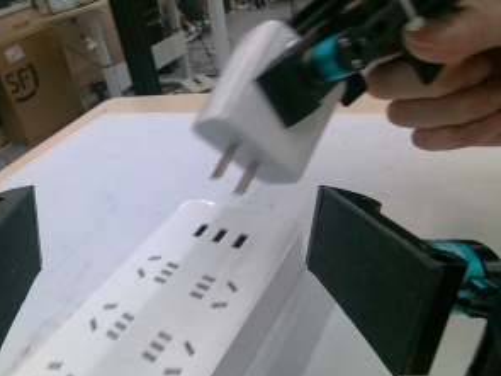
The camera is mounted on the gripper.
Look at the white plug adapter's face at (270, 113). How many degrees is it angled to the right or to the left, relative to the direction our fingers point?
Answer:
To the right by 24 degrees
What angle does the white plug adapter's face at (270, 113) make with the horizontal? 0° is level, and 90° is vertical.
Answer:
67 degrees
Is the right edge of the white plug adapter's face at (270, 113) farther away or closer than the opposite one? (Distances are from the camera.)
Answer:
Farther away
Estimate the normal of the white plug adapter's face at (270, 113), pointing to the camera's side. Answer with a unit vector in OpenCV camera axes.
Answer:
[0.64, -0.04, -0.77]
